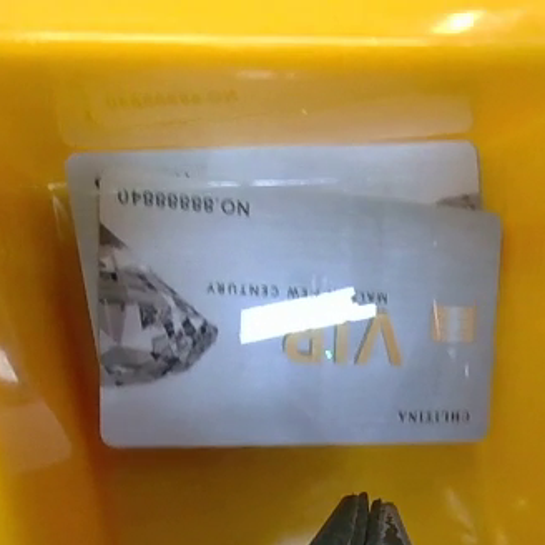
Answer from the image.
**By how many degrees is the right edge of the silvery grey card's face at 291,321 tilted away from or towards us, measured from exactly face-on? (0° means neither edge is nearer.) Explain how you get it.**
Normal (right, down, forward): [0.09, -0.03, -1.00]
Result: 7° away.

